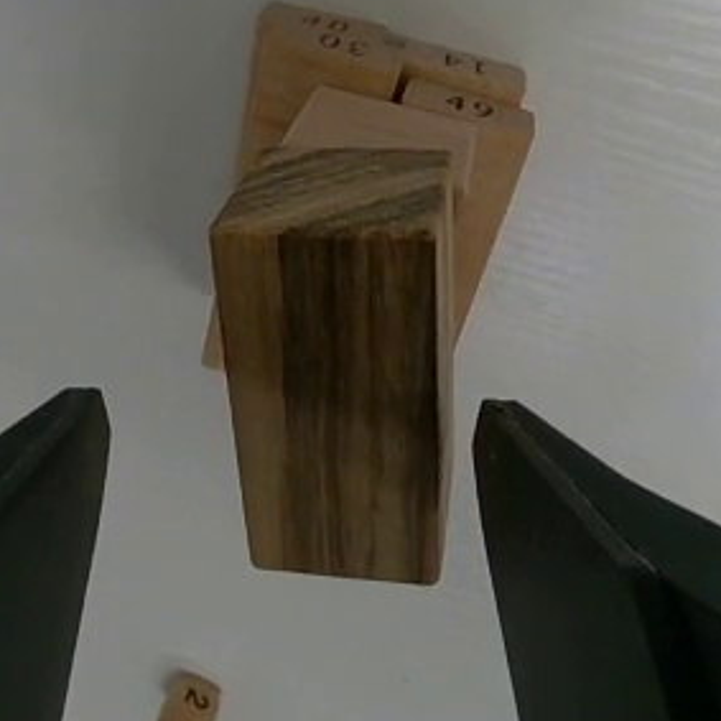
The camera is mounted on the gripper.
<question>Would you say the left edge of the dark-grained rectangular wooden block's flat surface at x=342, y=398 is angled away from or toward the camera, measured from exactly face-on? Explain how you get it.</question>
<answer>Normal (right, down, forward): (-0.15, 0.56, -0.82)
Result: Away from the camera.</answer>
